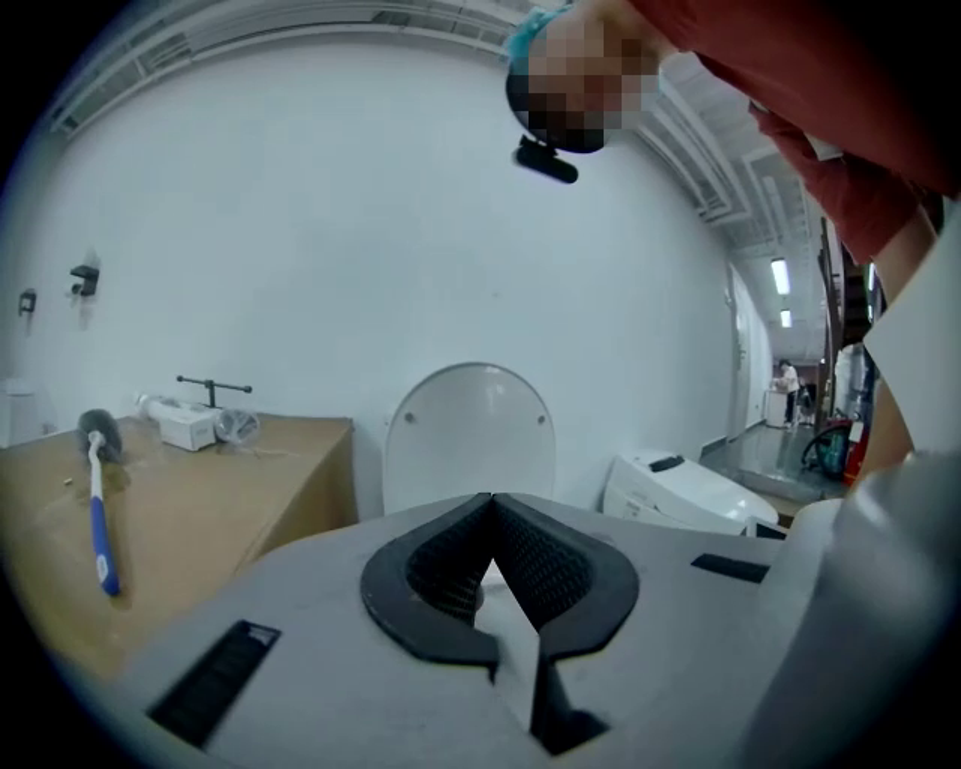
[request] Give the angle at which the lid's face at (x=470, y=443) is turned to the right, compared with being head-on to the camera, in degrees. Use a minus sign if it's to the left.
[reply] 18
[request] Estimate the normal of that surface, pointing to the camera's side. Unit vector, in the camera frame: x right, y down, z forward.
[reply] (0.34, -0.01, -0.94)
